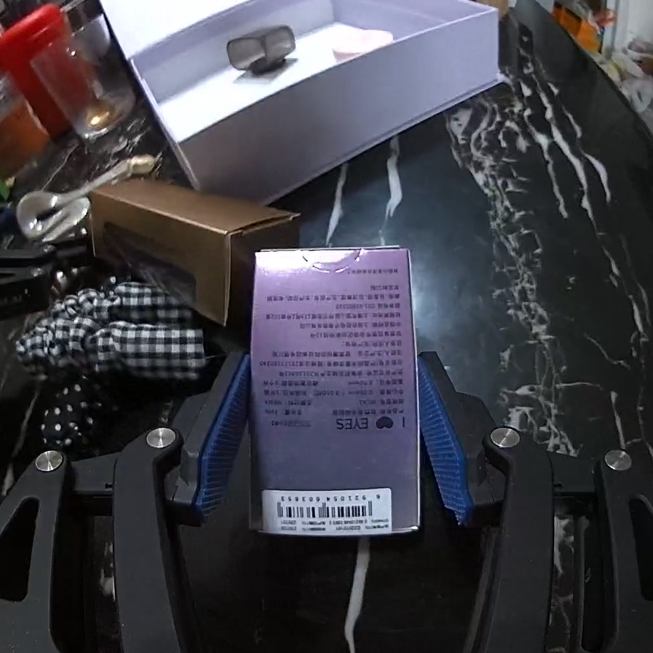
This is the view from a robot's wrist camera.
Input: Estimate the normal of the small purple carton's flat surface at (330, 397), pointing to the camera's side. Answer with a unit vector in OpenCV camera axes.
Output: [-0.06, -0.29, -0.95]
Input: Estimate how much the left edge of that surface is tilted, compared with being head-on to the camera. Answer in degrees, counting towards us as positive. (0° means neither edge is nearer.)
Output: -3
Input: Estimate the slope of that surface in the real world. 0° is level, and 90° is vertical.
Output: 14 deg
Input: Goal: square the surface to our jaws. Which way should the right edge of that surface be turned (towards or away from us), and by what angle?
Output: turn it away from us by 3 deg
